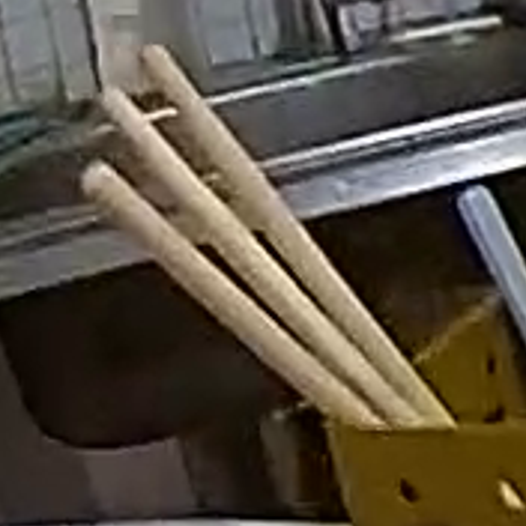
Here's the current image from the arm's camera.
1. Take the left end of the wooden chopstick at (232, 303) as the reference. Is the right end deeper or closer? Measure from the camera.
Deeper.
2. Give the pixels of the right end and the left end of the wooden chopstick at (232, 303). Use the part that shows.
(382, 437) and (87, 166)
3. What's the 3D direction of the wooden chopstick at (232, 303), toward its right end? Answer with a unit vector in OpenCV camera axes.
(0.71, 0.63, 0.31)
